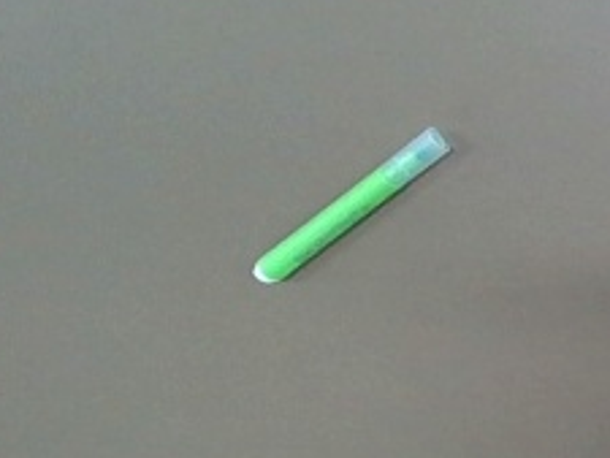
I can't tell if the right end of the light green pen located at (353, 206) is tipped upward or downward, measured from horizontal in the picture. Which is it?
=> Upward.
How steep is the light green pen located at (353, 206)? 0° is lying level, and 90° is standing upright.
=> 0°.
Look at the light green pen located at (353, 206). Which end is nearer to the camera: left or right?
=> The right end.
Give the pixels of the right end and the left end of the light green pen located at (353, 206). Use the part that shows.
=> (444, 137) and (258, 279)
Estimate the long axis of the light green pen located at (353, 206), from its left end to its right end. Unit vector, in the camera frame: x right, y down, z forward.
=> x=0.66, y=-0.57, z=-0.49
